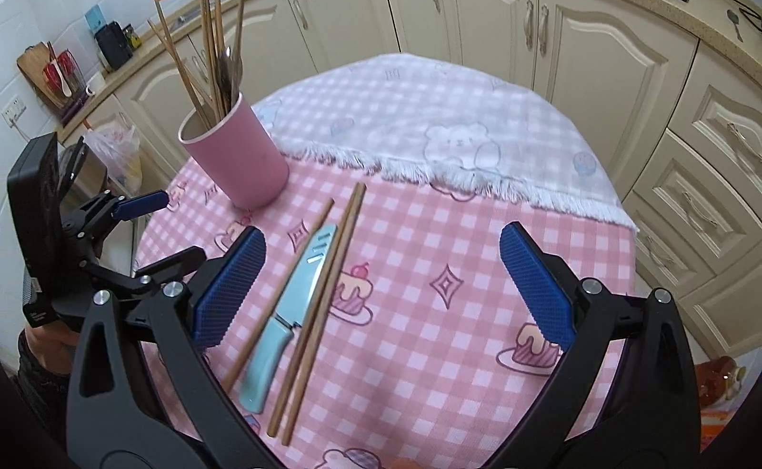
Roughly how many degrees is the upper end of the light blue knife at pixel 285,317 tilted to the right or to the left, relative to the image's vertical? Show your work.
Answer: Ends: upper 330,222; lower 243,409
Result: 25 degrees right
